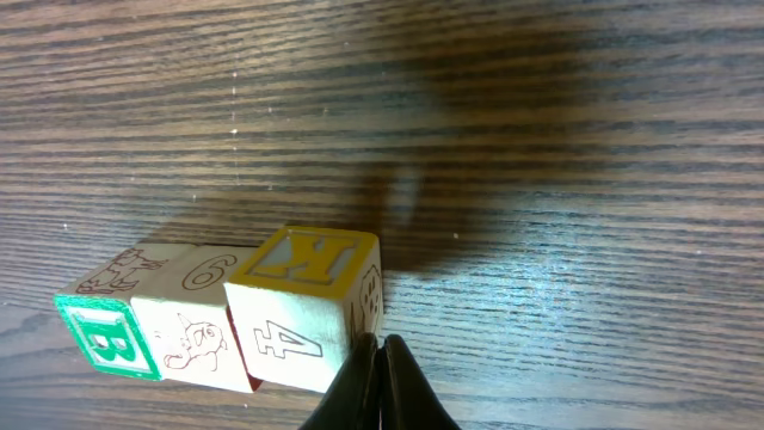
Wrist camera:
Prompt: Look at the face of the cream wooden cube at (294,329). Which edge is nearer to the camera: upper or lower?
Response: Upper.

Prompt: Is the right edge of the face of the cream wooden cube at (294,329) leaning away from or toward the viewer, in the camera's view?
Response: Toward.

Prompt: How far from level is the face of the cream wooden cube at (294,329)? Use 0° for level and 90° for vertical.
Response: 3 degrees.

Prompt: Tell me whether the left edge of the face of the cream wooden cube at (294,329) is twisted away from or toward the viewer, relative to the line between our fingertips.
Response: Away.

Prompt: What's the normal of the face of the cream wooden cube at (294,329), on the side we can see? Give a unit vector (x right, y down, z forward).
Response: (-0.24, 0.39, -0.89)

